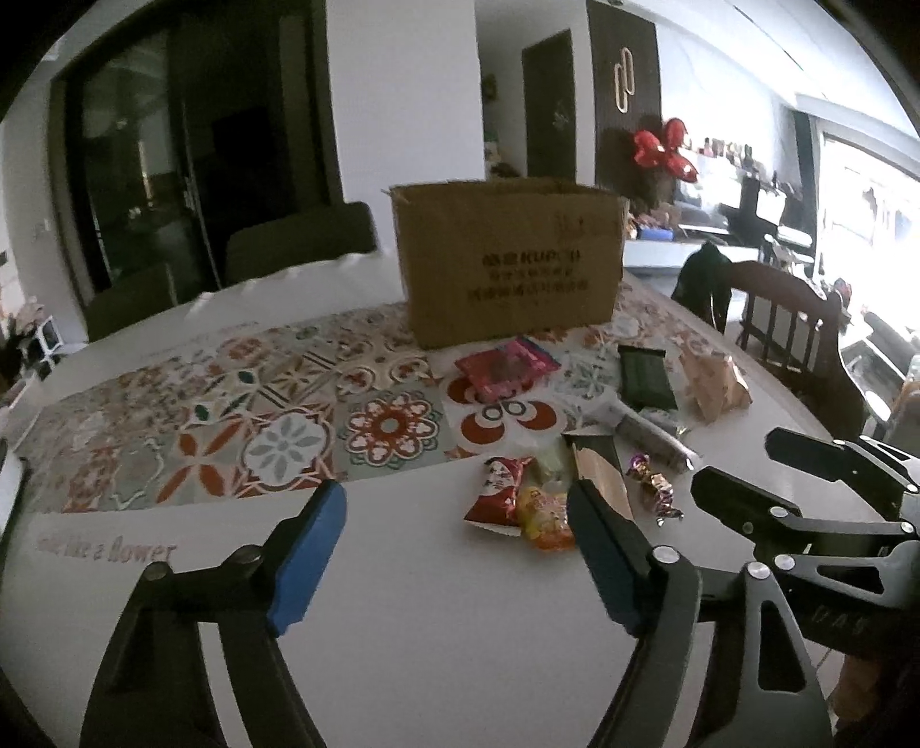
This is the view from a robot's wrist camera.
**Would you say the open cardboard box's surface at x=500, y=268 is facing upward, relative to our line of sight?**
no

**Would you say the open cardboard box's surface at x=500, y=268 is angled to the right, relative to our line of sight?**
yes

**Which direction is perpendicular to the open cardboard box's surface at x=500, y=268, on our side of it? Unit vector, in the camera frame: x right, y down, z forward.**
(0.23, 0.60, -0.77)

